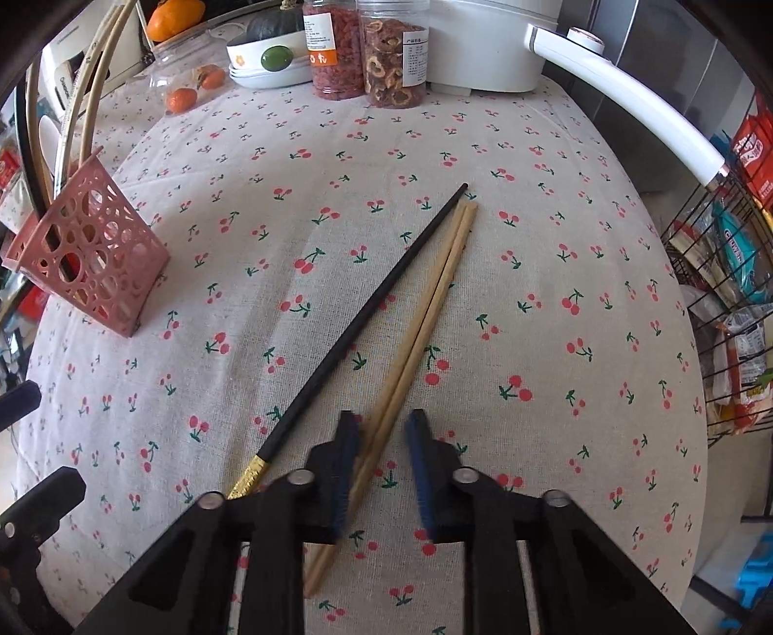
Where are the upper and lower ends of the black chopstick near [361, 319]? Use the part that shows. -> [466, 183] and [261, 460]
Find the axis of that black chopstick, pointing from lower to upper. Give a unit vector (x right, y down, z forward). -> [0.54, -0.76, 0.37]
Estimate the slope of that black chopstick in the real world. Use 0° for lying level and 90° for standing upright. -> 1°
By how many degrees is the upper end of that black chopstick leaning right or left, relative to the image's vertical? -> right by 37°
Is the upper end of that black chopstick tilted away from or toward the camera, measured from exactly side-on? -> away
